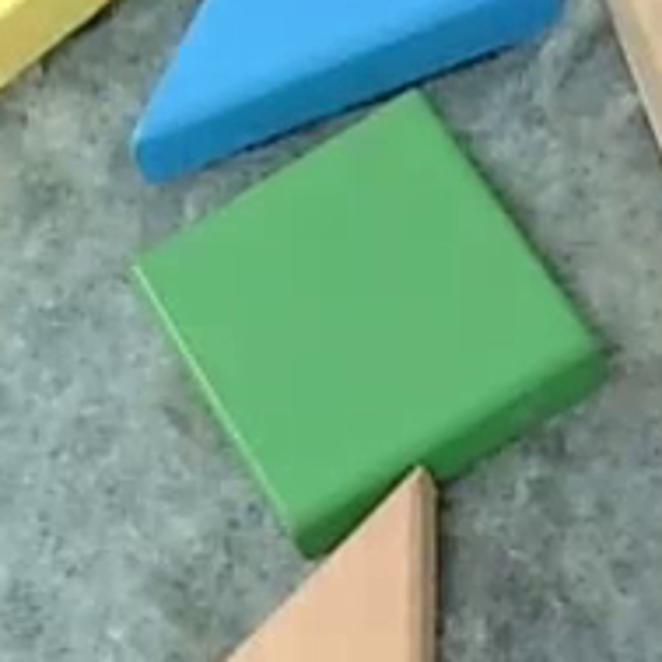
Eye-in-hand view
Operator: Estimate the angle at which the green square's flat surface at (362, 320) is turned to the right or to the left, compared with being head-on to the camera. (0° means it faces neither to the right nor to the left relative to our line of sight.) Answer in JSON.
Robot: {"direction": "left", "degrees": 10}
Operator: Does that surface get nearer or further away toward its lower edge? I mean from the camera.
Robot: Nearer
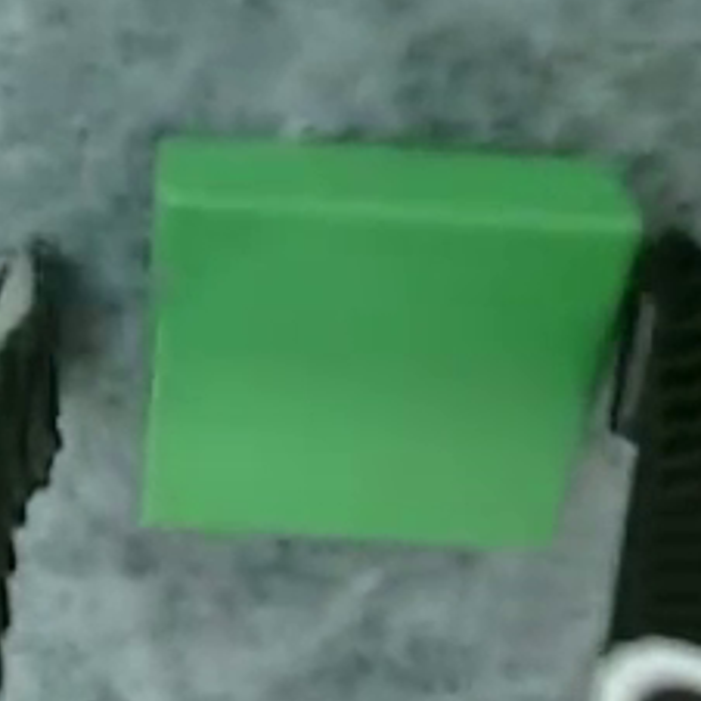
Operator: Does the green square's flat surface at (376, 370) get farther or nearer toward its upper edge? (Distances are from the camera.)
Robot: Nearer
